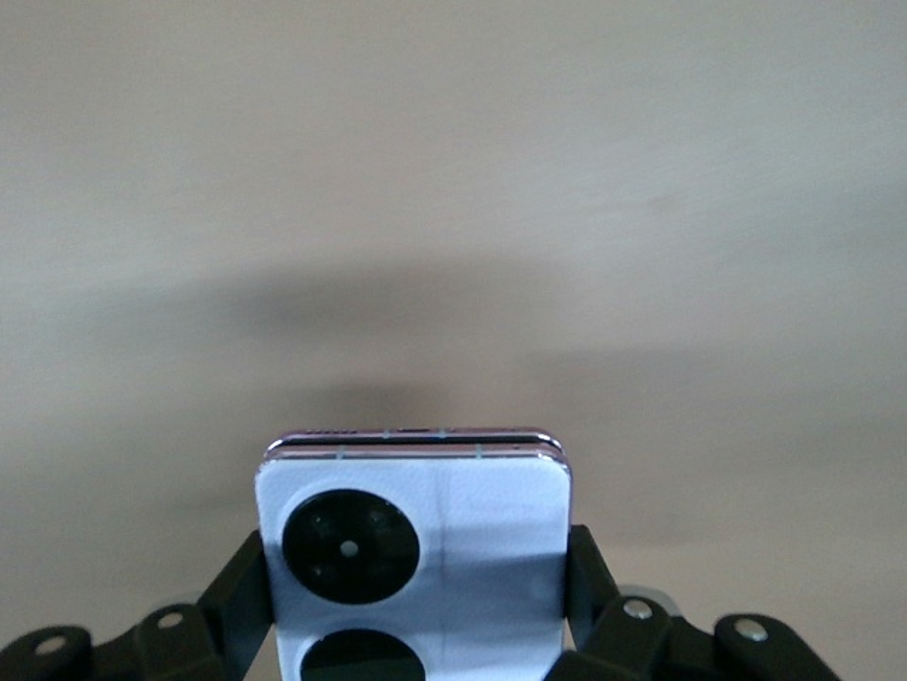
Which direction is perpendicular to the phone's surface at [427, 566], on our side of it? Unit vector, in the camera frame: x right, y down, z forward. [0.05, 0.23, -0.97]
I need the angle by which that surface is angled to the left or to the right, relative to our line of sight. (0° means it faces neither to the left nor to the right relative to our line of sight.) right by 1°
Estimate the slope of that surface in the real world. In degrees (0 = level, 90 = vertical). 8°
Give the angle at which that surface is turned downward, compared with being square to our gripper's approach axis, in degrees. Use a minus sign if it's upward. 7
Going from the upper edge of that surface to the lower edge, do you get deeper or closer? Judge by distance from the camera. deeper
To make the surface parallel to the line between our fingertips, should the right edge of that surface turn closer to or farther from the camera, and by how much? turn it closer to the camera by 3°
